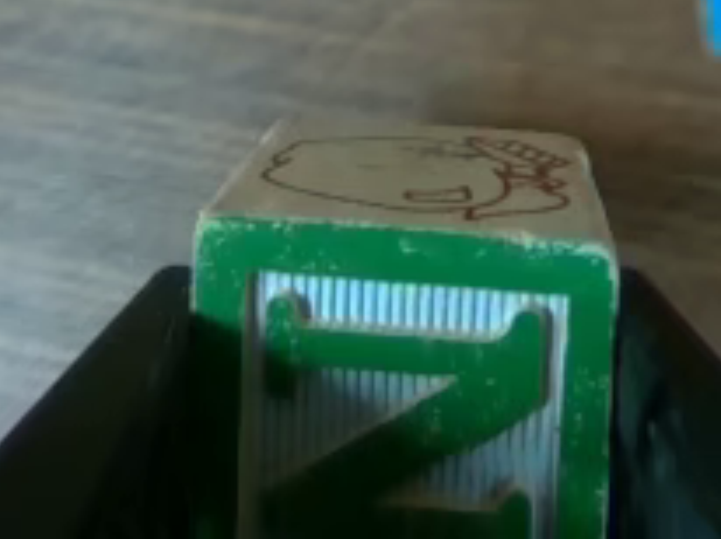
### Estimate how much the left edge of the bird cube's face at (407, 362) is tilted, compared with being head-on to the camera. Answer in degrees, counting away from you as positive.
6

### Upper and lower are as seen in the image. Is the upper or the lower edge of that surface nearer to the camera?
Upper.

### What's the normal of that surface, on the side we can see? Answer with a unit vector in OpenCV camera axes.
x=-0.13, y=0.34, z=-0.93

